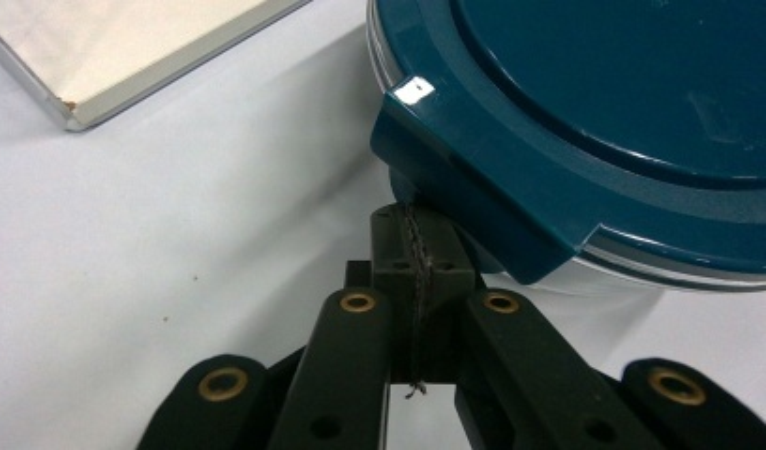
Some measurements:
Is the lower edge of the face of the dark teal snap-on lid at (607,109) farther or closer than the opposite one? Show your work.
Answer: Normal (right, down, forward): [0.07, -0.40, -0.91]
Result: closer
